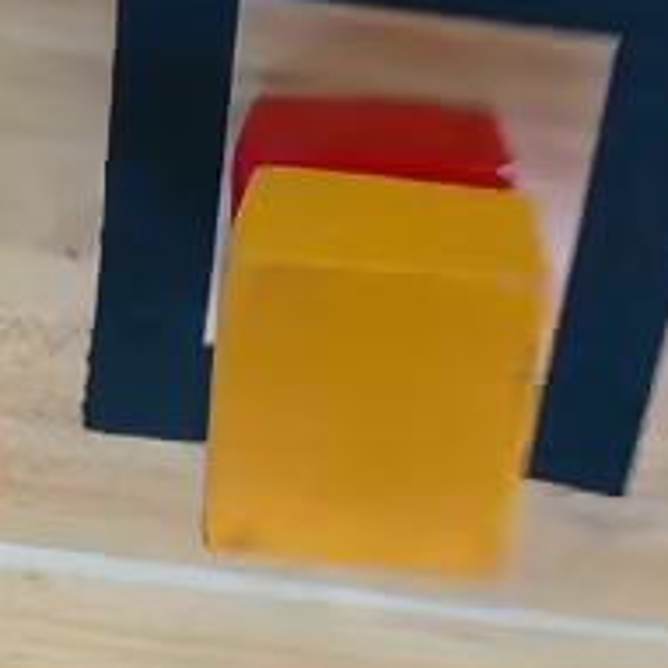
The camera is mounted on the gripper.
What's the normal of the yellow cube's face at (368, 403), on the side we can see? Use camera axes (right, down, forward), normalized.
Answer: x=-0.05, y=0.37, z=-0.93
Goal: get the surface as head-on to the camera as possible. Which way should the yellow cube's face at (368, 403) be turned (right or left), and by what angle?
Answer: Turn it 1° right.
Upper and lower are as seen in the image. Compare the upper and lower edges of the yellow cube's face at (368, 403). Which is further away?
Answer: Lower.
